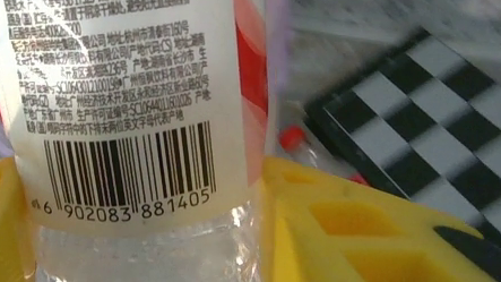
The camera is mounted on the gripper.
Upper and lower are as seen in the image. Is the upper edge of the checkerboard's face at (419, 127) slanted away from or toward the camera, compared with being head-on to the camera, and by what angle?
Away by 24°.
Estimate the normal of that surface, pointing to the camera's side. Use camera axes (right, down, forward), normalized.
x=-0.10, y=-0.36, z=-0.93
